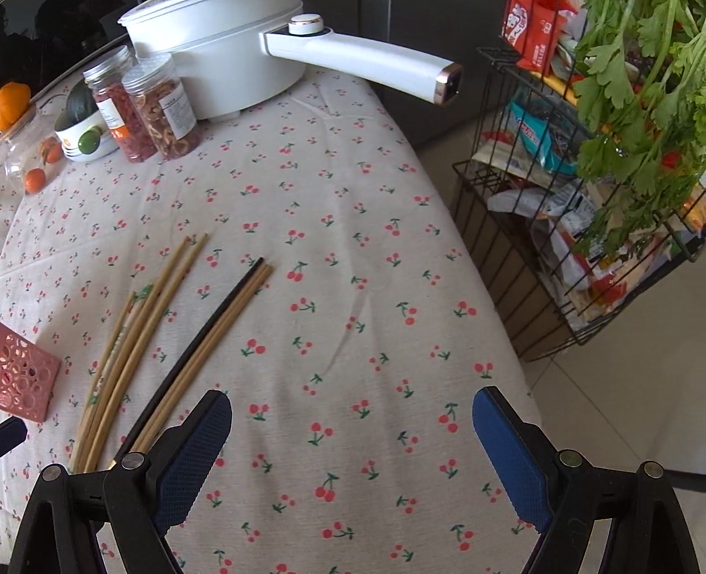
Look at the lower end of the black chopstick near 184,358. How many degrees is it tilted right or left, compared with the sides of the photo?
36 deg left
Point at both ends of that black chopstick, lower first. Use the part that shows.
116,463 and 263,258
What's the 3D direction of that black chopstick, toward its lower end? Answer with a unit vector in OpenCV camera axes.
x=-0.52, y=0.75, z=-0.41
